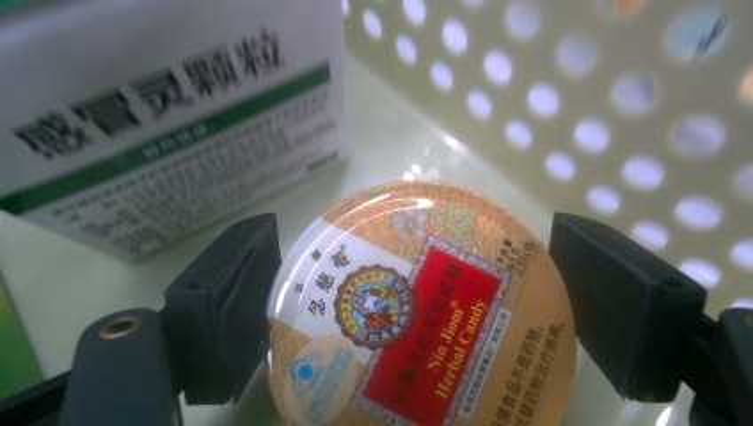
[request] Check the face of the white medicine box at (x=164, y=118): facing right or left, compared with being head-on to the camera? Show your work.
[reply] Normal (right, down, forward): [0.49, 0.82, -0.30]
Result: right
